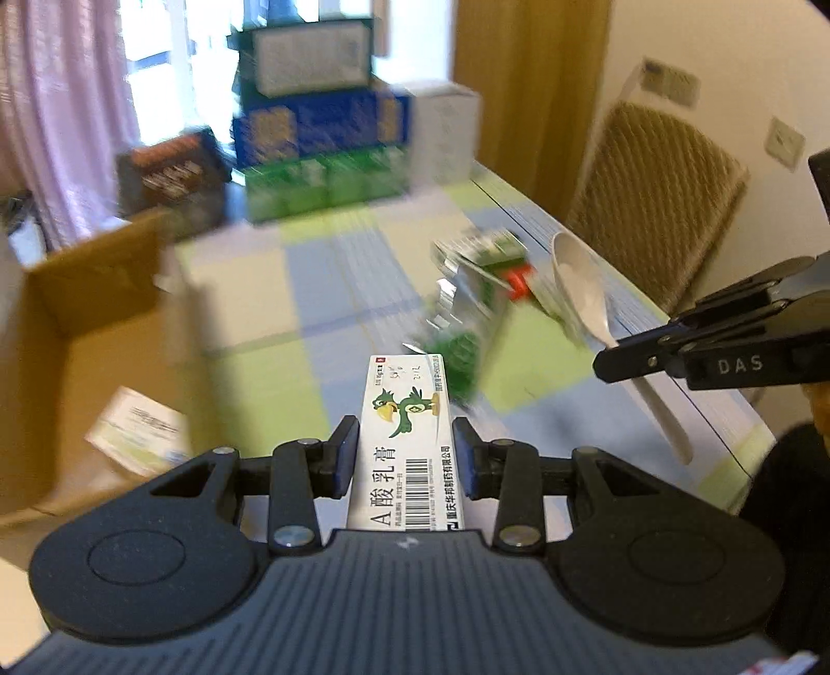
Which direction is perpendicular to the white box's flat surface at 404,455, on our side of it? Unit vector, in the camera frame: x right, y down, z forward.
x=-0.02, y=-0.85, z=-0.53

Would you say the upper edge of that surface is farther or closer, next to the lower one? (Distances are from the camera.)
Farther

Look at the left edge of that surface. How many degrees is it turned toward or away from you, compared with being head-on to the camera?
3 degrees away from me

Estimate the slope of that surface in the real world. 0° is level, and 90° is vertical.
14 degrees

